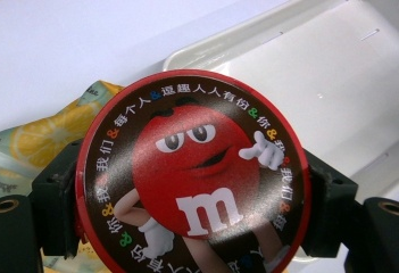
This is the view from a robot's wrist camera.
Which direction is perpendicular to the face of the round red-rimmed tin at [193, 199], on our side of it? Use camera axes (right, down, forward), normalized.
(0.22, -0.20, -0.96)
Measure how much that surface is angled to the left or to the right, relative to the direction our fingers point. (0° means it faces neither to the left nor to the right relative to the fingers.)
4 degrees right.
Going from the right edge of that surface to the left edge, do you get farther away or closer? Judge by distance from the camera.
Closer.
